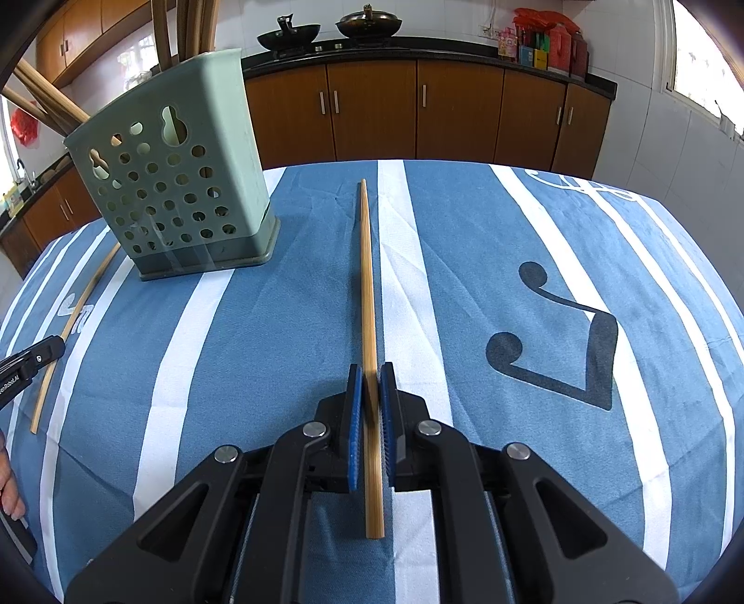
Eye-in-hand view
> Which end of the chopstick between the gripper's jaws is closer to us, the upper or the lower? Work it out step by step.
Ends: lower 376,538; upper 363,179
Axis, upper to lower (right, down, forward): (0.04, 0.76, -0.65)
Result: the lower end
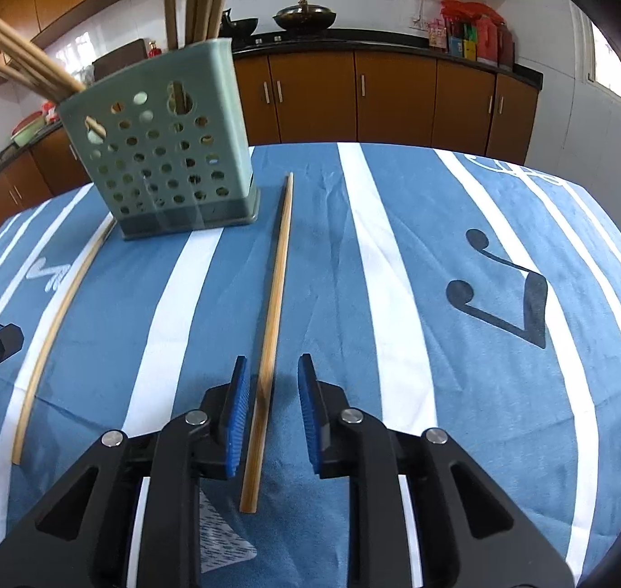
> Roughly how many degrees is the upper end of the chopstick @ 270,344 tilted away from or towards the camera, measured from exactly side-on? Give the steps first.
Ends: upper 291,173; lower 247,513
Axis, lower to upper (right, down, forward): (0.03, -0.79, 0.62)
Result: away from the camera by 41 degrees
